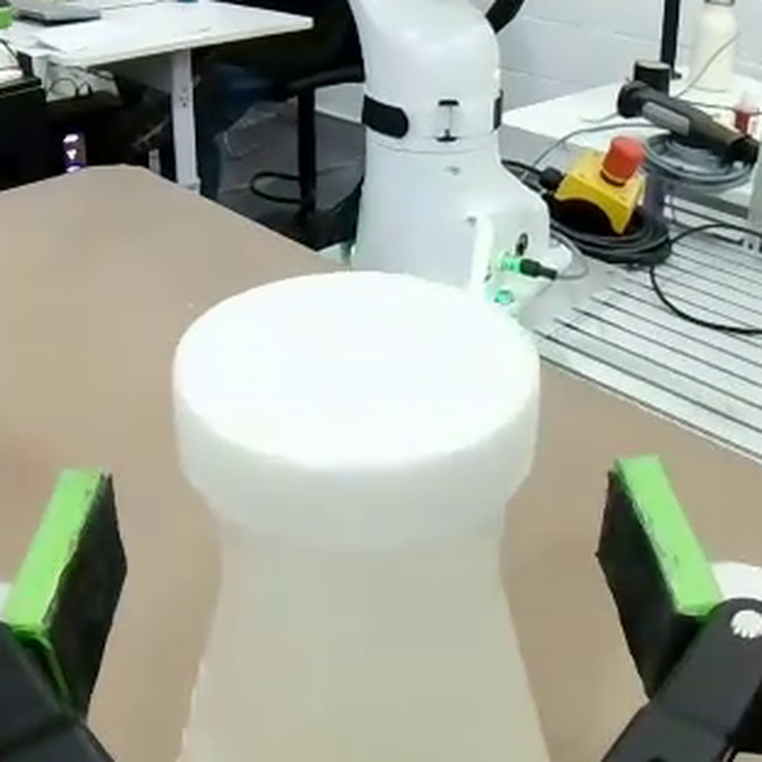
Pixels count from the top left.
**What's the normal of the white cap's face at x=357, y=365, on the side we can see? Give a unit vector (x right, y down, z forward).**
[0.00, -0.82, -0.57]

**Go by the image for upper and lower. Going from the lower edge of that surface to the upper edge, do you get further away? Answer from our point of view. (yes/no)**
Yes.

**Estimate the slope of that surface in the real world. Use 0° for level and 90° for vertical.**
2°.

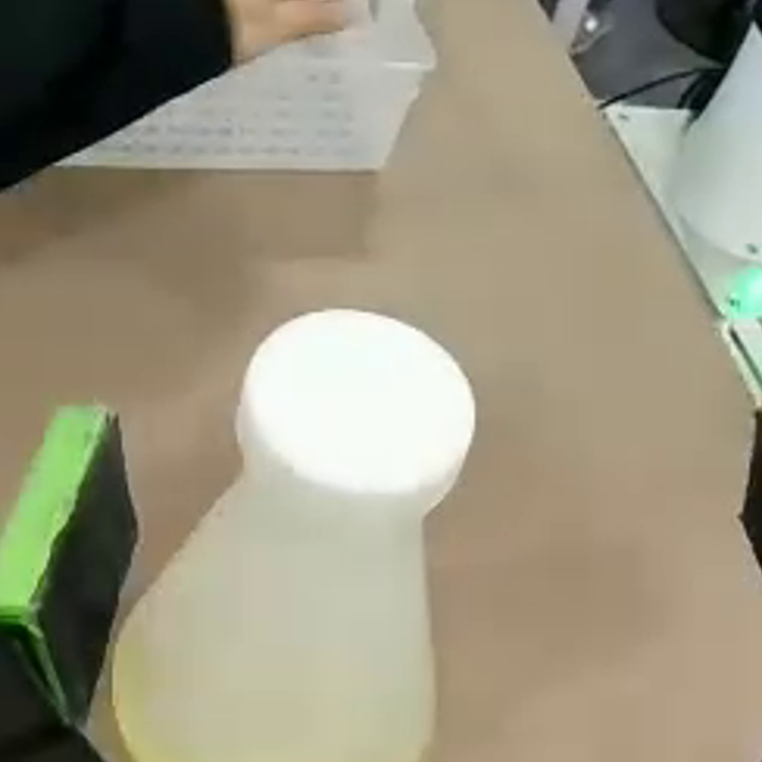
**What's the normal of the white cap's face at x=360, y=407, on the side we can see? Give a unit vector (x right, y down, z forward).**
[0.18, -0.63, -0.75]

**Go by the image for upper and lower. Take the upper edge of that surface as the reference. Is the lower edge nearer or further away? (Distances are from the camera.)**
Nearer.

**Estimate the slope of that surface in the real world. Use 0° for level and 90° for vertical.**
1°.

